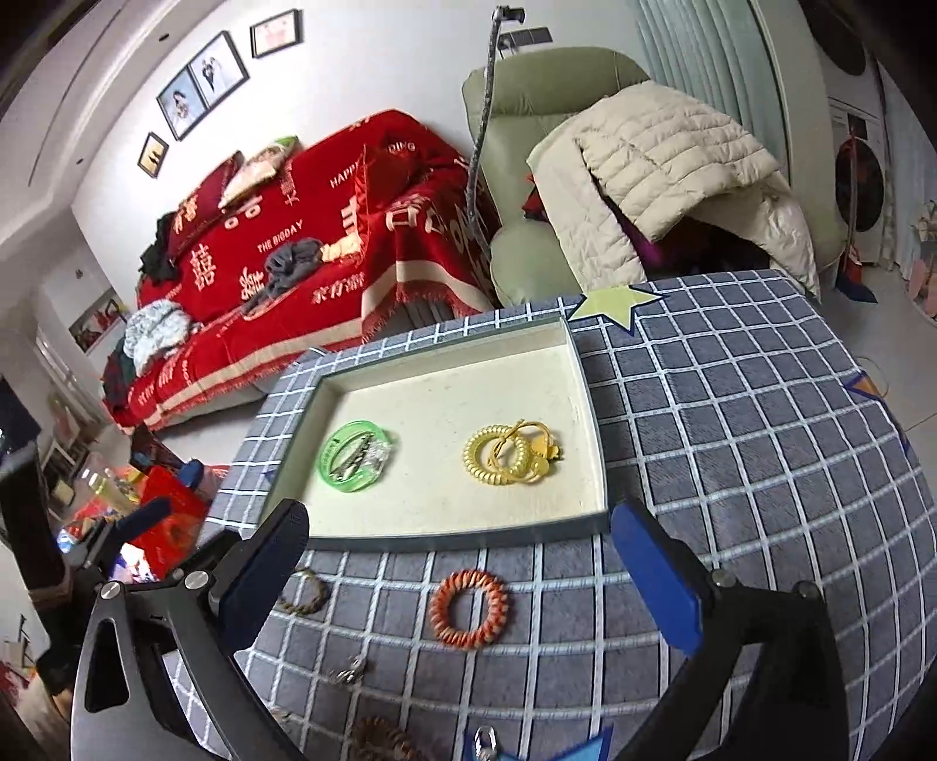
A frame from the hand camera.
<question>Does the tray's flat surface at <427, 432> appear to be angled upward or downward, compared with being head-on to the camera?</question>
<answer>Up.</answer>
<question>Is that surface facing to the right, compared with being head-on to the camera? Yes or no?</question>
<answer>No.</answer>
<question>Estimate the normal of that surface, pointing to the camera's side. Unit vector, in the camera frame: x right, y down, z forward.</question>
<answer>(-0.31, -0.71, -0.63)</answer>
